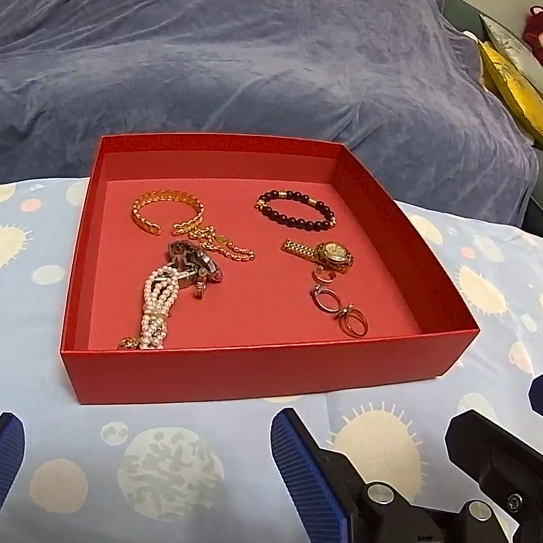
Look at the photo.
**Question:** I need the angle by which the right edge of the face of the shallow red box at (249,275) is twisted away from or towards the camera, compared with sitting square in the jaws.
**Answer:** 2° towards the camera

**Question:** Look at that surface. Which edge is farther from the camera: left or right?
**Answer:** the right edge

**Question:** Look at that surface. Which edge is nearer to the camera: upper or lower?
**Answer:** the lower edge

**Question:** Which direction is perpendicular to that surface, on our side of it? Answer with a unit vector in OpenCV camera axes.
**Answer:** x=0.21, y=-0.72, z=-0.66

